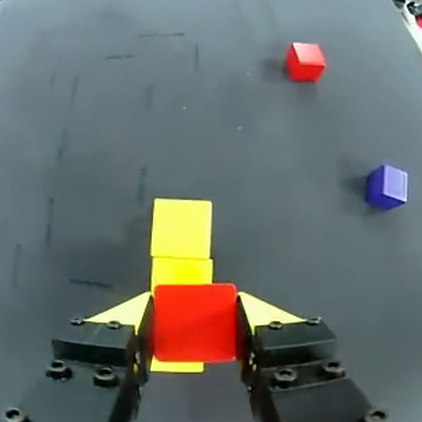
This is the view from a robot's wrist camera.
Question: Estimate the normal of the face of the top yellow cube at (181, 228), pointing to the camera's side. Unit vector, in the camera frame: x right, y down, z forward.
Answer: x=0.10, y=-0.19, z=-0.98

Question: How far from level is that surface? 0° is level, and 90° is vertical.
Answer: 3 degrees.

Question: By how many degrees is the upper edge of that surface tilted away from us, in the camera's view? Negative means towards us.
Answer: 8

